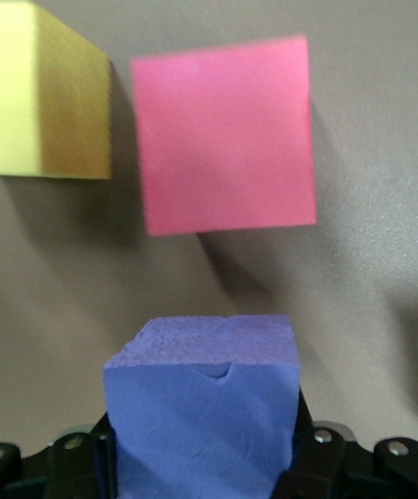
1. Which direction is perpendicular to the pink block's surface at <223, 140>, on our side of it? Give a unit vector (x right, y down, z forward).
x=-0.21, y=0.13, z=-0.97
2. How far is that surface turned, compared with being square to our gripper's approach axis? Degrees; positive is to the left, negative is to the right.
9
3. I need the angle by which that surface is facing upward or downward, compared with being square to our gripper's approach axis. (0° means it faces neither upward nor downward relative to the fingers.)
down by 1°
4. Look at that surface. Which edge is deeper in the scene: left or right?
left
